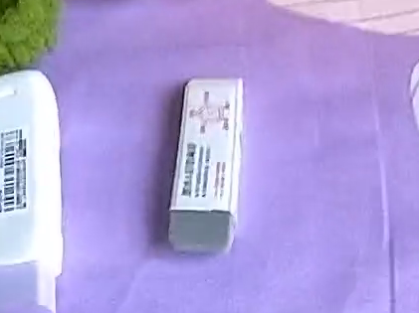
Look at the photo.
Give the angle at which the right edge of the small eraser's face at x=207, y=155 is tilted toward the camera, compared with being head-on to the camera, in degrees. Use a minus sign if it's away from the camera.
6
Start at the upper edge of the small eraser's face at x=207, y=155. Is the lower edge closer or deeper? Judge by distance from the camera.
Closer.
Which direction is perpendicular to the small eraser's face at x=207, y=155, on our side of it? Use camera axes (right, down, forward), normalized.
[-0.08, -0.64, -0.76]
